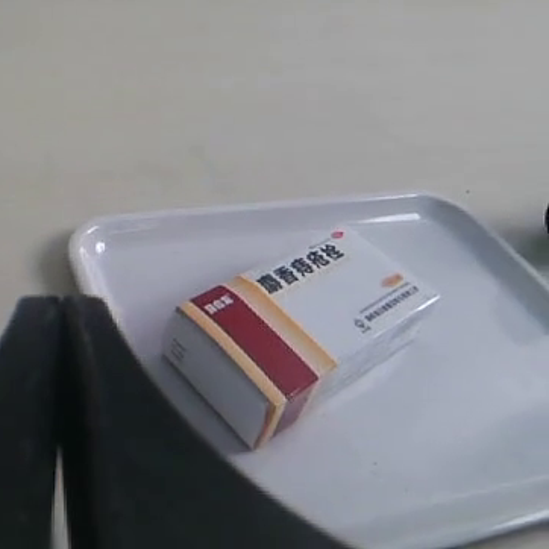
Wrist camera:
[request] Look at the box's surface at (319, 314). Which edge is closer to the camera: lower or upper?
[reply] The lower edge
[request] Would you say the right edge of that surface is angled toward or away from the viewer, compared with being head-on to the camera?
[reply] Away from the viewer
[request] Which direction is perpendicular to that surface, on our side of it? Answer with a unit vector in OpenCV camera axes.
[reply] (0.32, -0.72, -0.62)
